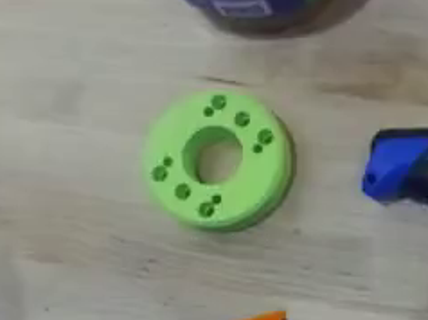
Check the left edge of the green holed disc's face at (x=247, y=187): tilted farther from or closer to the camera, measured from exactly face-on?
farther from the camera
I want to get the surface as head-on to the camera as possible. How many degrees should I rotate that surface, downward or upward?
turn it downward by 17°
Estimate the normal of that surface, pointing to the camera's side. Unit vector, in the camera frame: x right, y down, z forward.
(-0.36, -0.32, -0.88)
